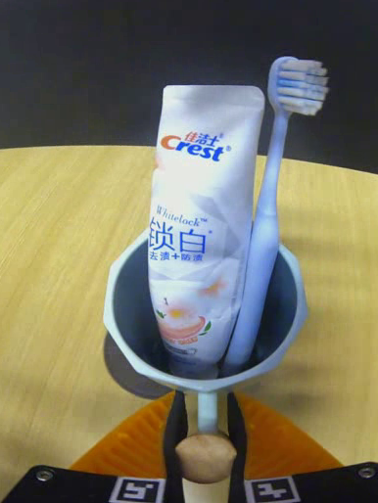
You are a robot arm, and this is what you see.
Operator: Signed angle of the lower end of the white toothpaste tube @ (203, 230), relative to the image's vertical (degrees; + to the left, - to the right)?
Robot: 4
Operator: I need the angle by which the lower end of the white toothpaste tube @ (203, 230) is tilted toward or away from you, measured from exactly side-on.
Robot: Away from me by 26 degrees.
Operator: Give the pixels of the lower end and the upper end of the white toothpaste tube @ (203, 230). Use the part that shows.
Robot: (194, 378) and (212, 83)
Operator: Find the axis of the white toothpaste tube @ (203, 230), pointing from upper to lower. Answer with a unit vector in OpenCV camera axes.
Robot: [-0.03, 0.92, 0.40]
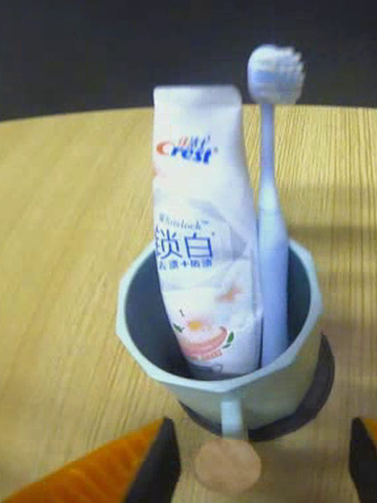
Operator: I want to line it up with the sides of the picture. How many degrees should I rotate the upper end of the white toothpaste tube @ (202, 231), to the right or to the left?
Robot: Turn it to the right by 8 degrees.
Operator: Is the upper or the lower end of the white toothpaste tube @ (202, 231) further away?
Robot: The lower end.
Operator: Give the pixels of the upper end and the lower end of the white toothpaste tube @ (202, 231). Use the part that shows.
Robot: (183, 84) and (226, 378)
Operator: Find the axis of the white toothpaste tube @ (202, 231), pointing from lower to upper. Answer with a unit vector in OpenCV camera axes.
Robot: [-0.14, -0.96, -0.26]
